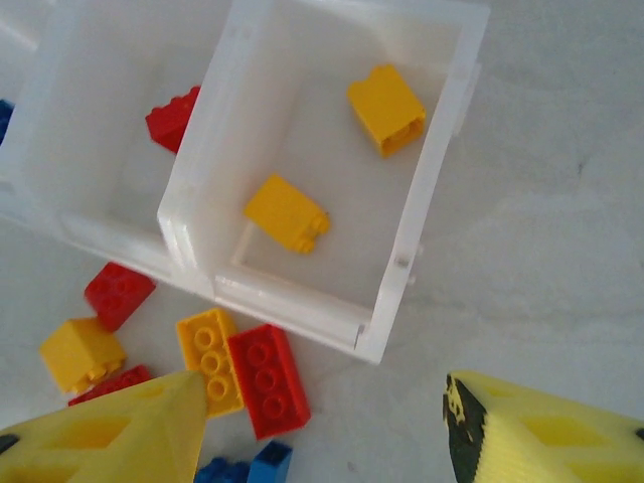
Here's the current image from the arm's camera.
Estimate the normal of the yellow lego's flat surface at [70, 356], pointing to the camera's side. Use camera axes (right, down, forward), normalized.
x=-0.20, y=-0.12, z=-0.97

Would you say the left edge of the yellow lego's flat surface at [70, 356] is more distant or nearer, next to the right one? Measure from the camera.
More distant.

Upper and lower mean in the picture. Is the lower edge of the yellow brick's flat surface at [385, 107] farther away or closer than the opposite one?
Closer.

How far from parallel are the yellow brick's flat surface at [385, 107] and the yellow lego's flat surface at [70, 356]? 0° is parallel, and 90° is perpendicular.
3°.

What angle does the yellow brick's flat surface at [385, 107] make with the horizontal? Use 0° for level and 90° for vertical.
3°.

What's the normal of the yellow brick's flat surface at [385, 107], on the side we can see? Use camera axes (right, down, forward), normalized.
x=-0.26, y=-0.09, z=-0.96

